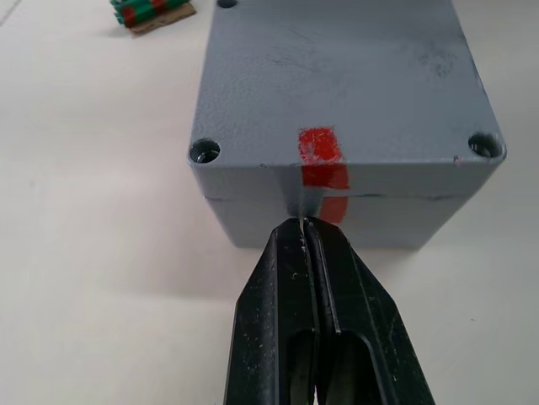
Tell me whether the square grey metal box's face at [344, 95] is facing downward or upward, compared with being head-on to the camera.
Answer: upward
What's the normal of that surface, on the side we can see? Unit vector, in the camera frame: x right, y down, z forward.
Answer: [-0.07, -0.45, -0.89]
